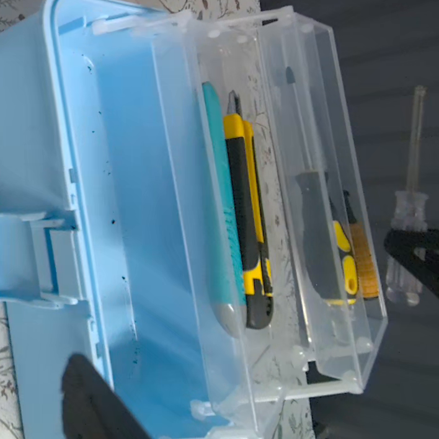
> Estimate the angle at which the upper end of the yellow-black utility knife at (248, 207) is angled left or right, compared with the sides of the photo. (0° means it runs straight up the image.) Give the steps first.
Ends: upper (233, 93); lower (264, 329)
Result: 7 degrees left
